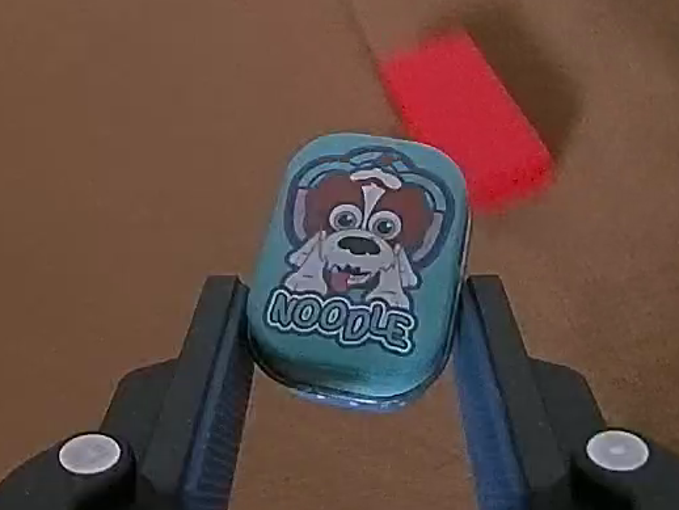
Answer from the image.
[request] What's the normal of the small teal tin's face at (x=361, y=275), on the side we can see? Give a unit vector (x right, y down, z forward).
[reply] x=-0.02, y=-0.47, z=-0.88
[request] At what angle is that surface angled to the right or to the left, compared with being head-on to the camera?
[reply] 0 degrees.
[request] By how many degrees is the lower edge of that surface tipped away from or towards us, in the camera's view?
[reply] 26 degrees towards us.
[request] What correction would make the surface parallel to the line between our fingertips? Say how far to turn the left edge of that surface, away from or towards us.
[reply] Turn it 1 degree towards us.
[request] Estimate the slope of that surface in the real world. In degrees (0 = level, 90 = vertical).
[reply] 9 degrees.
